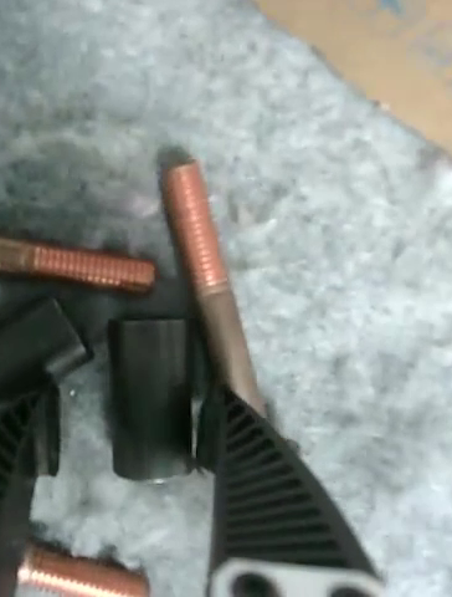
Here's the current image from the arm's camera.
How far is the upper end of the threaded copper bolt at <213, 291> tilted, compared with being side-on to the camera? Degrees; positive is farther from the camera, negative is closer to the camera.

-4

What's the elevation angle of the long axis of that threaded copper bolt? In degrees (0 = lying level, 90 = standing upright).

1°

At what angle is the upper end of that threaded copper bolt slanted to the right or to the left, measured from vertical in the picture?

to the left by 16°

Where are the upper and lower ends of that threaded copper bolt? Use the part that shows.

<176, 166> and <250, 419>

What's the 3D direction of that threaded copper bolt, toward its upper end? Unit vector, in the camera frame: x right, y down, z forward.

(-0.27, -0.96, -0.09)

